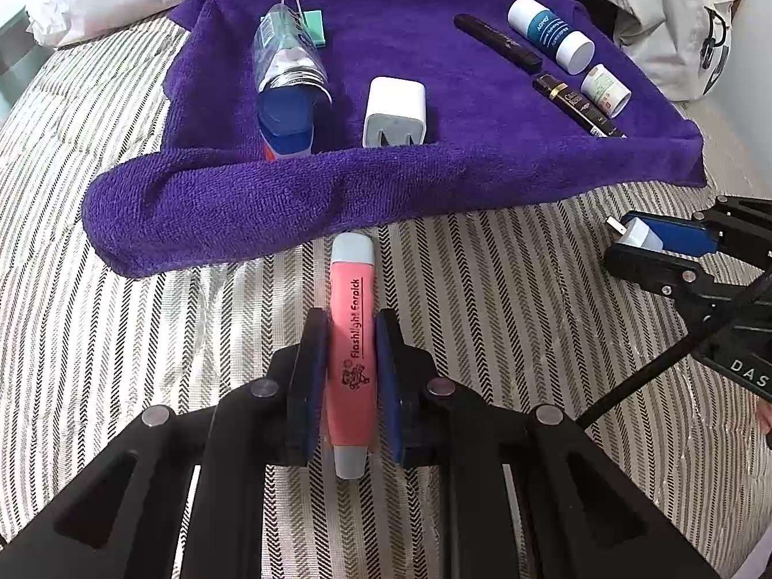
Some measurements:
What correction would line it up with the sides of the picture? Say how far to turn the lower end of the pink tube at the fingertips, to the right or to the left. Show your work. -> Ends: lower (348,478); upper (353,233)
Result: turn it 1 deg right
